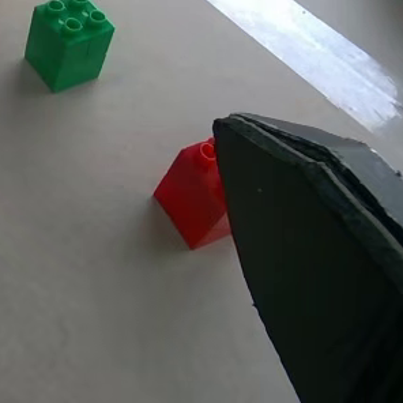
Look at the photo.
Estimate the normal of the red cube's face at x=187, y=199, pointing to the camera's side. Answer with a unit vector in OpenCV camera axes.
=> x=-0.70, y=0.32, z=-0.64
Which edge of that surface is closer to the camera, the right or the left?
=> the right edge
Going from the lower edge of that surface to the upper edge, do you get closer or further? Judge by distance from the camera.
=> closer
